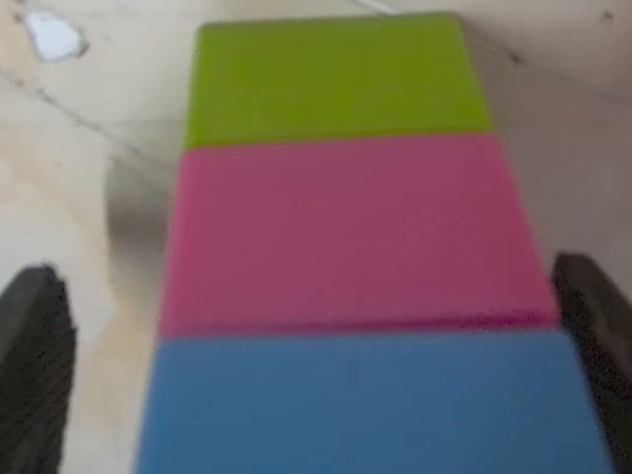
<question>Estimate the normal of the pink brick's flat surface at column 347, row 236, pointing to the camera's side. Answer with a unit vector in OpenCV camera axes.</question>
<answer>[0.00, -0.66, -0.75]</answer>
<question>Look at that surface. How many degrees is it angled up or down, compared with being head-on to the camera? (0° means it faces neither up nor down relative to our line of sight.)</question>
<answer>up by 41°</answer>
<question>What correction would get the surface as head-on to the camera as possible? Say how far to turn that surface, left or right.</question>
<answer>turn it left by 1°</answer>
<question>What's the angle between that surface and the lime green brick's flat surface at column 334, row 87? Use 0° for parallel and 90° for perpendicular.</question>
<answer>2°</answer>
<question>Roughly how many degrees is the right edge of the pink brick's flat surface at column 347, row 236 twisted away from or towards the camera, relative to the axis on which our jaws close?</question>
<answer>towards the camera by 1°</answer>
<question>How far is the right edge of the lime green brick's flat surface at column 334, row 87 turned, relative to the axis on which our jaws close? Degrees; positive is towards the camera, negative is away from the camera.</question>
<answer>2</answer>
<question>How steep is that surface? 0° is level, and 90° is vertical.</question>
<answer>89°</answer>
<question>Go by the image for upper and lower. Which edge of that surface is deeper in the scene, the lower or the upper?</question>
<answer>the upper edge</answer>
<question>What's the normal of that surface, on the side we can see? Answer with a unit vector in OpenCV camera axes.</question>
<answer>[-0.01, -0.69, -0.73]</answer>
